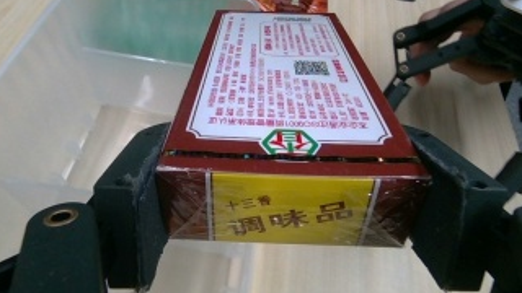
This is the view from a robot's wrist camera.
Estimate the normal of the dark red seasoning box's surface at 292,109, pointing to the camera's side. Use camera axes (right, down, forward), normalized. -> x=0.03, y=-0.75, z=-0.67
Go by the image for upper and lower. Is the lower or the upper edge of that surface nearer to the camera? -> the lower edge
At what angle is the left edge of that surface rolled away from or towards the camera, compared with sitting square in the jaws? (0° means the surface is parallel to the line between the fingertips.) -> towards the camera by 1°
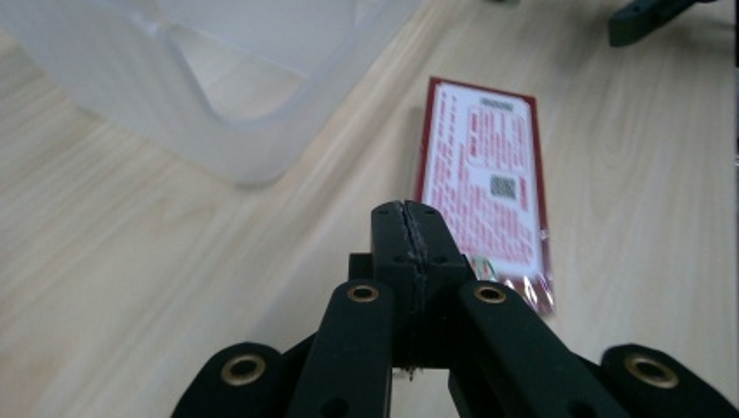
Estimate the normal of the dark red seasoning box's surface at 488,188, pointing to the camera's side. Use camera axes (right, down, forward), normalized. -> x=0.11, y=-0.52, z=-0.85
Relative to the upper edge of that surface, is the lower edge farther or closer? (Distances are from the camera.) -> closer
